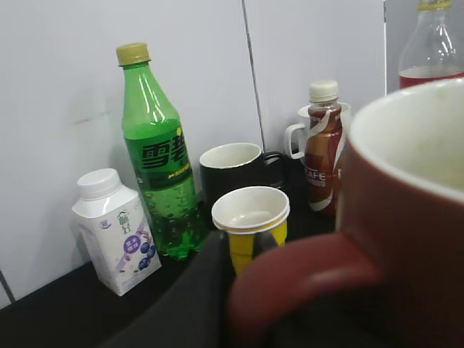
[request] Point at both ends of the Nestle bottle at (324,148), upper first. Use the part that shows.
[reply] (326,80) and (323,214)
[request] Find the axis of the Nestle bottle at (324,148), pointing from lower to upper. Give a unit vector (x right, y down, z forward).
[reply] (-0.04, -0.96, -0.28)
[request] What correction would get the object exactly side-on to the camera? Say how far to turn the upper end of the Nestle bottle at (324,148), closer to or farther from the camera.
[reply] Turn it farther from the camera by 13 deg
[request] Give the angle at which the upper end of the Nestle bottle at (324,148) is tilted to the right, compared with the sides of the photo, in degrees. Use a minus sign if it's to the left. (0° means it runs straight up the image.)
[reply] 2
